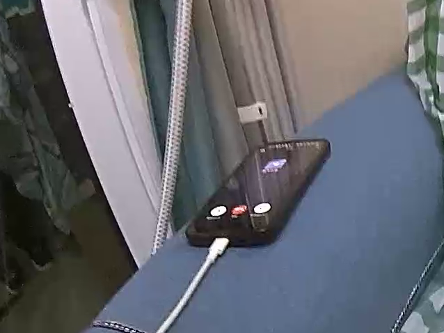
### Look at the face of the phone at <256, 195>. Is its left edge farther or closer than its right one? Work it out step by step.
Normal (right, down, forward): (-0.25, -0.89, -0.38)
Result: Farther

